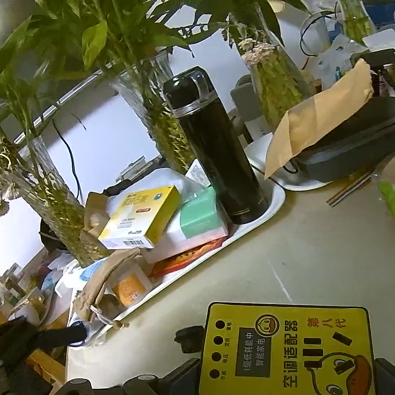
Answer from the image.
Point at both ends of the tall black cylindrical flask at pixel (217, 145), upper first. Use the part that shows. (182, 72) and (253, 220)
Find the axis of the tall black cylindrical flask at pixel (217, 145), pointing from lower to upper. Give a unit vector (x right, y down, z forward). [-0.46, -0.79, -0.40]
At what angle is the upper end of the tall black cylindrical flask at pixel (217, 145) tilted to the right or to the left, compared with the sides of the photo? 26 degrees left
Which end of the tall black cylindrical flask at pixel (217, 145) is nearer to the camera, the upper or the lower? upper
